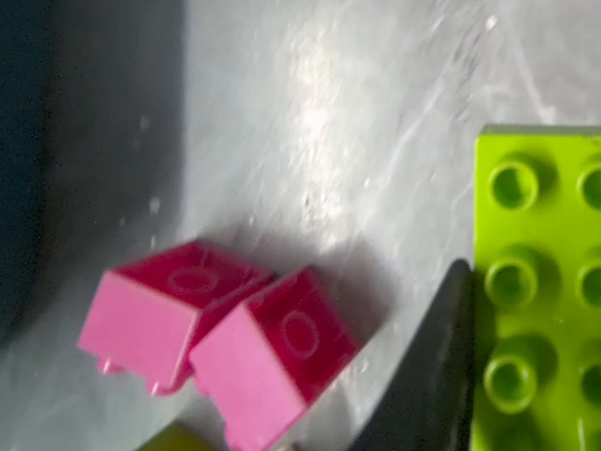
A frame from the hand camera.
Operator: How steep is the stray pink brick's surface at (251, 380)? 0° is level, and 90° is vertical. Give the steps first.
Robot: Normal (right, down, forward): x=-0.52, y=0.22, z=-0.82
Up: x=-0.50, y=0.19, z=-0.84
Result: 2°.
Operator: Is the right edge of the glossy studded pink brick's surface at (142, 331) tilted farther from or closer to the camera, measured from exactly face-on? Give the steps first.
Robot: Normal (right, down, forward): x=-0.46, y=0.21, z=-0.86
Result: Closer.
